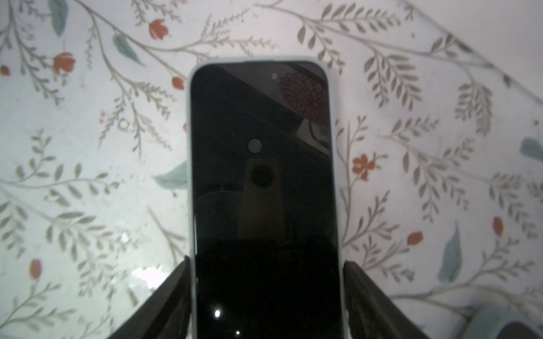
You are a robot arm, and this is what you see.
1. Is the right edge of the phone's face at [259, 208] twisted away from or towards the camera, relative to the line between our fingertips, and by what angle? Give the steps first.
Normal (right, down, forward): x=0.05, y=-0.04, z=-1.00
Line between the fingertips: x=1.00, y=0.01, z=0.01
Result: 3° away
